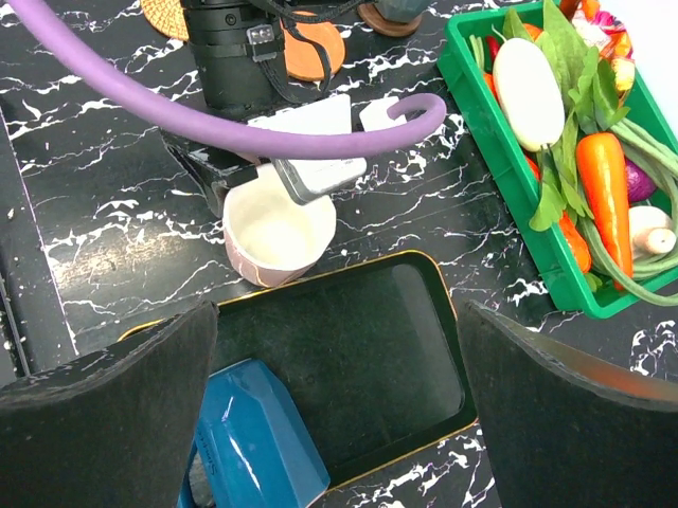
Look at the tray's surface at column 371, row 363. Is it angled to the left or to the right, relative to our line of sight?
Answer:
To the right.
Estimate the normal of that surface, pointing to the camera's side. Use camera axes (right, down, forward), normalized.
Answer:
[0.24, -0.25, -0.94]
